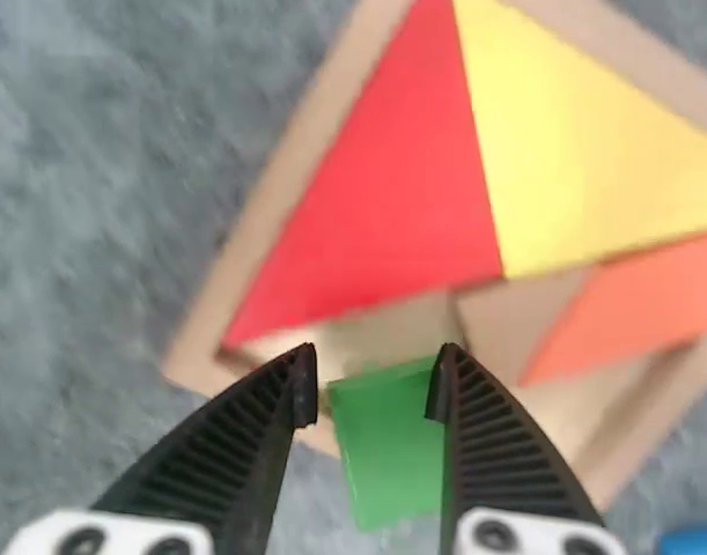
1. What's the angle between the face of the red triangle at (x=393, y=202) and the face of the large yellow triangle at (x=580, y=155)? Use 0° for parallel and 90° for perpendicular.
3 degrees
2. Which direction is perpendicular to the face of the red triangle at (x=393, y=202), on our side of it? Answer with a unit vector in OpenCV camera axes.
(0.01, 0.26, -0.97)
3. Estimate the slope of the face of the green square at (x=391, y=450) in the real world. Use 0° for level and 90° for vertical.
4 degrees
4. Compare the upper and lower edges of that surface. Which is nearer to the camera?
upper
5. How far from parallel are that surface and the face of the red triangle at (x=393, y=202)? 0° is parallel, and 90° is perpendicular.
4 degrees
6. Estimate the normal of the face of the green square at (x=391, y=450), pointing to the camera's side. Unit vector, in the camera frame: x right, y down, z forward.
(0.08, 0.25, -0.97)
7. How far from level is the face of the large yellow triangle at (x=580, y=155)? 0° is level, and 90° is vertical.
4 degrees
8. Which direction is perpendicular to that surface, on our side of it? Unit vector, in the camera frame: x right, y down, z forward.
(0.06, 0.22, -0.97)
